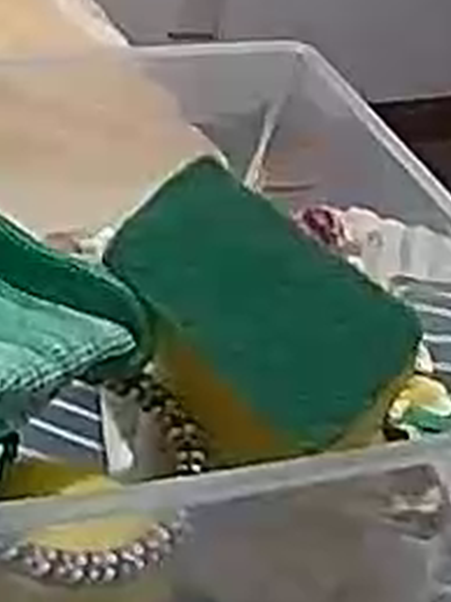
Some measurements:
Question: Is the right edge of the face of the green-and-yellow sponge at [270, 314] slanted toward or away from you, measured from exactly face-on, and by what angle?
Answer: 3 degrees away

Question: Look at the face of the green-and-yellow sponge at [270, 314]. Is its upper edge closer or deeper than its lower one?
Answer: deeper

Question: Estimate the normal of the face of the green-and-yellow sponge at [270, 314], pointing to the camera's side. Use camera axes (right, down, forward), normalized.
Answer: [0.03, -0.33, -0.94]

